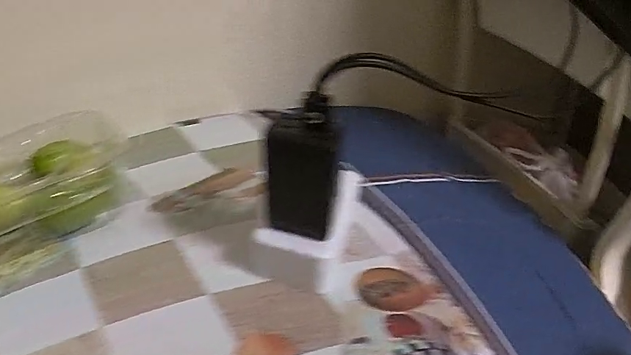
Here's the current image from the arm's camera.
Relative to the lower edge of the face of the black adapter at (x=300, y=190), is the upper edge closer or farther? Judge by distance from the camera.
Closer.
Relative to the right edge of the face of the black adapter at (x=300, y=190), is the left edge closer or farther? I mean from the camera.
Farther.
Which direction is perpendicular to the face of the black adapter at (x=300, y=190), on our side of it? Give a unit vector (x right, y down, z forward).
(-0.14, 0.48, -0.86)
